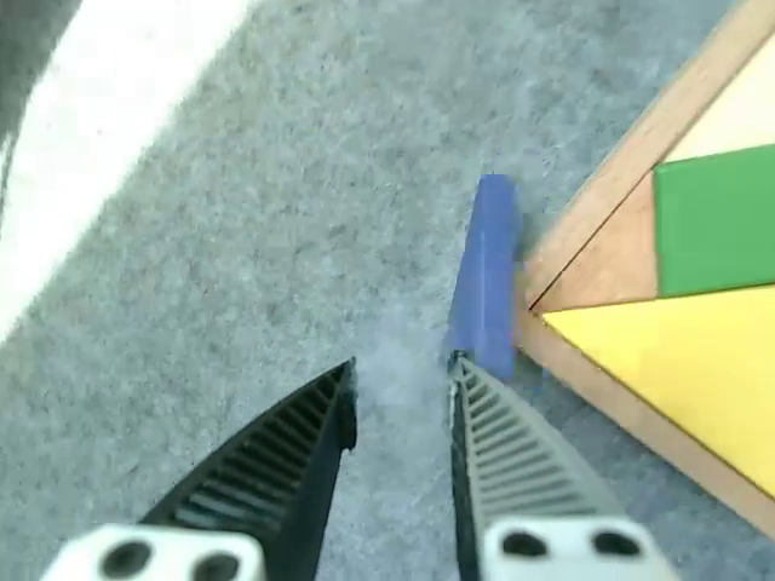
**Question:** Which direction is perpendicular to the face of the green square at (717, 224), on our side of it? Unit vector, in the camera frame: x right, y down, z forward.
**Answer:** [-0.20, 0.29, -0.94]

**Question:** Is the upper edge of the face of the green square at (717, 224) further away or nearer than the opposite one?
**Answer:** Nearer.

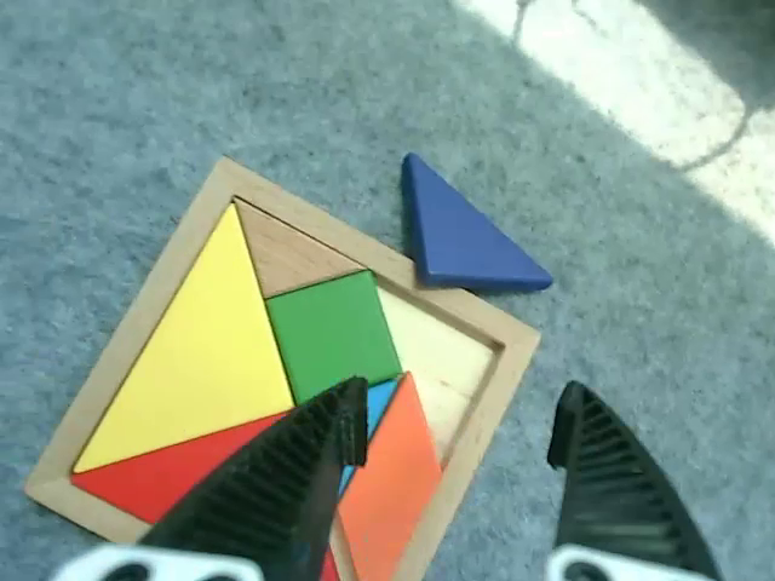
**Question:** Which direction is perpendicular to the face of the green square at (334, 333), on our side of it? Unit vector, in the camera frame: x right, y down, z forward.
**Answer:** [0.07, -0.10, -0.99]

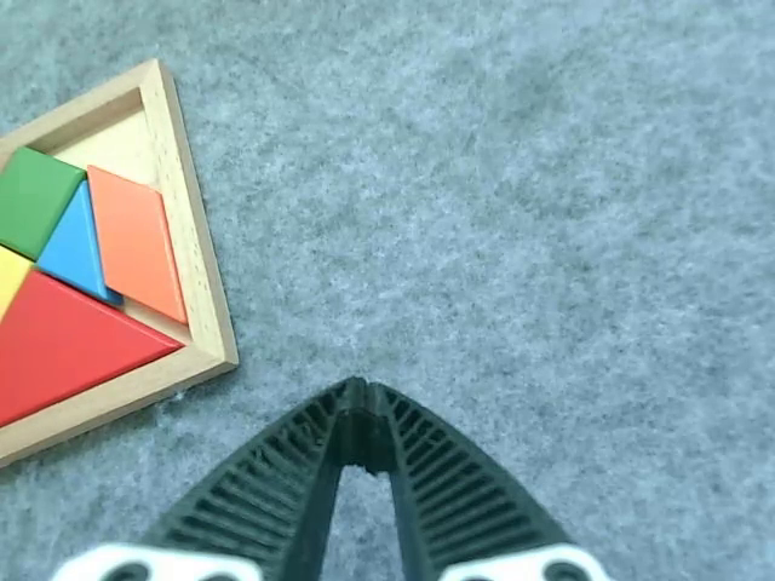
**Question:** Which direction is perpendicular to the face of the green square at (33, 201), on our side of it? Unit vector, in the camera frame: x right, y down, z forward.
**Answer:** [-0.27, -0.26, -0.93]

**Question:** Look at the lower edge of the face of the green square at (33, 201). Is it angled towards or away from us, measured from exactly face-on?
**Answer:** Towards us.

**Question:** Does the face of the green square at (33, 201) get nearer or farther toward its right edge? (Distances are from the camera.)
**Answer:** Nearer.

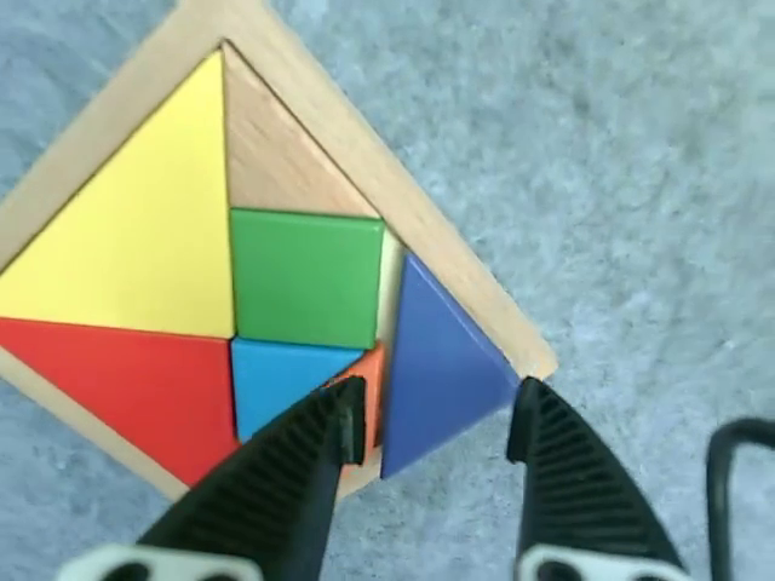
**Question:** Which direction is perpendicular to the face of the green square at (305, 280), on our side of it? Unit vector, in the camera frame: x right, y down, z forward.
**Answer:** [-0.07, 0.47, -0.88]

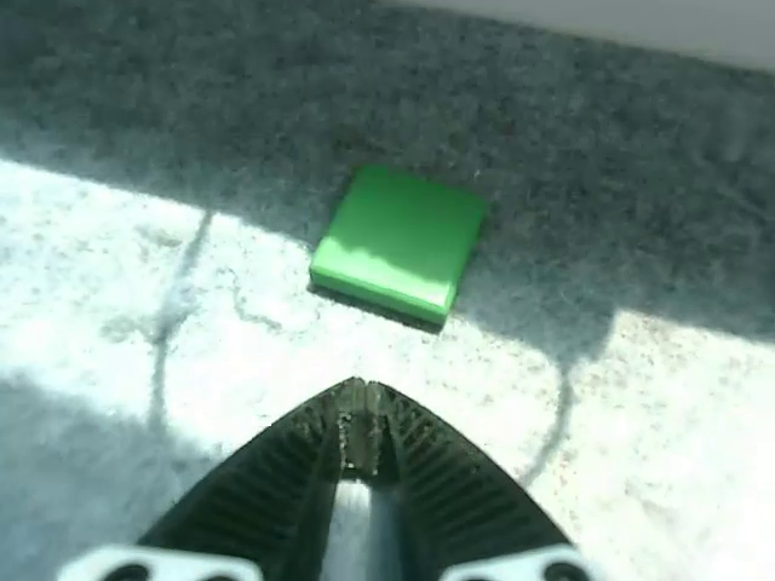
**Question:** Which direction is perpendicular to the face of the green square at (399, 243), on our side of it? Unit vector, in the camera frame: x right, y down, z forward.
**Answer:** [0.01, -0.45, -0.89]

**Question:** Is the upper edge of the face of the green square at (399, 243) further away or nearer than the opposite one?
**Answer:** Further away.

